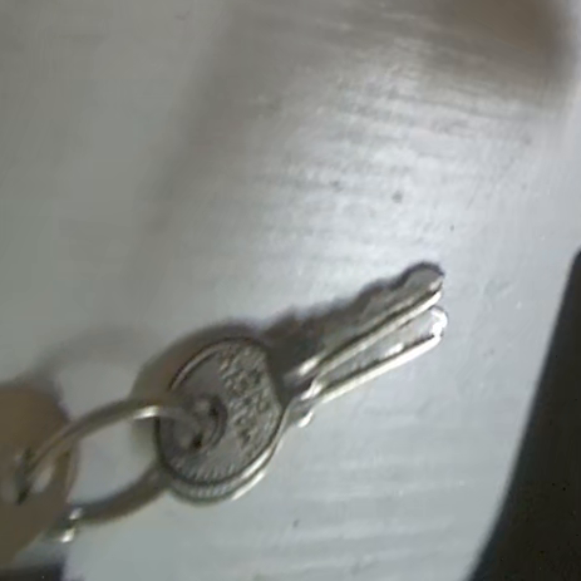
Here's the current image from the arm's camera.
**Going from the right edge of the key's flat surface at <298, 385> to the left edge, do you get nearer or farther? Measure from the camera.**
Nearer.

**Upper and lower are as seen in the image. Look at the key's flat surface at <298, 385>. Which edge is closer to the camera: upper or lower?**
Upper.

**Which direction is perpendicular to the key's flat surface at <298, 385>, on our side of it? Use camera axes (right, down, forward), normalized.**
[0.31, 0.54, -0.79]

